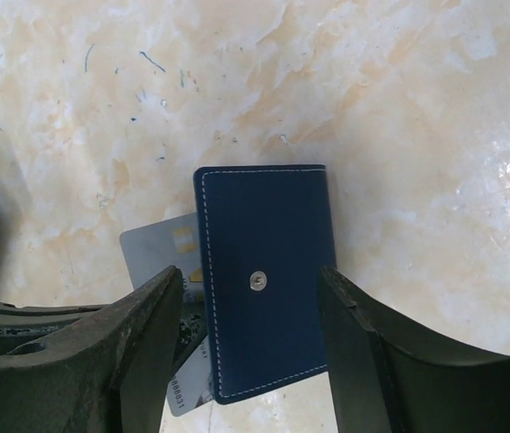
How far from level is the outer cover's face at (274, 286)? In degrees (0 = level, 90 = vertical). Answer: 50°
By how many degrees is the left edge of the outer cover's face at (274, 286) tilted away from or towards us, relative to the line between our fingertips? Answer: 27° towards
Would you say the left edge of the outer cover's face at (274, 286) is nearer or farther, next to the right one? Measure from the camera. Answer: nearer
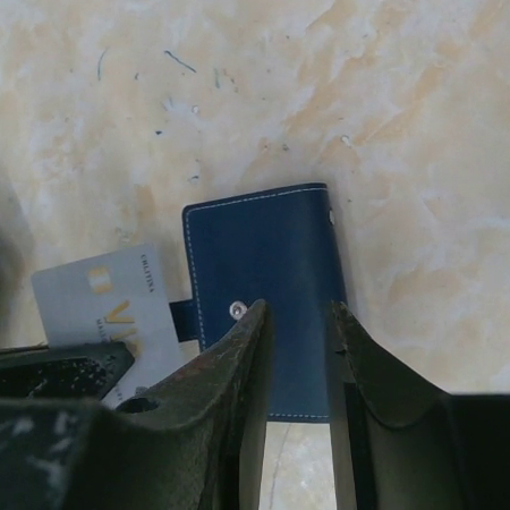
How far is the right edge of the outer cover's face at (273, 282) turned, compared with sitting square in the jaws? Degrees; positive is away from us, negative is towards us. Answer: -24
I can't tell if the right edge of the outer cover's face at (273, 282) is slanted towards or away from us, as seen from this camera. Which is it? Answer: towards
